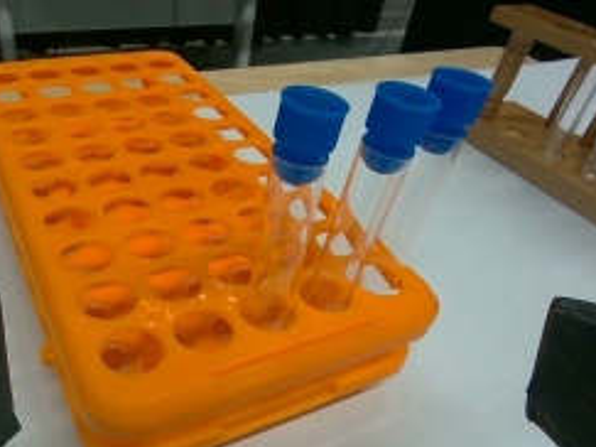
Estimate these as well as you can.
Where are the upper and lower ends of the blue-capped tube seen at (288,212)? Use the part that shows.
(314,87) and (264,328)

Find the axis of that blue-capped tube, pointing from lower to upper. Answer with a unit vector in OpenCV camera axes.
[0.17, -0.78, -0.60]

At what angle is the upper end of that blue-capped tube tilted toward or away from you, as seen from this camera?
38 degrees toward.

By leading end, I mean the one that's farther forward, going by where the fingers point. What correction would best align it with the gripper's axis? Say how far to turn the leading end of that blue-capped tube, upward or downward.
Turn it 62 degrees up.

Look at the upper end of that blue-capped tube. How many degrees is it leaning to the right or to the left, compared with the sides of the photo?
12 degrees right.

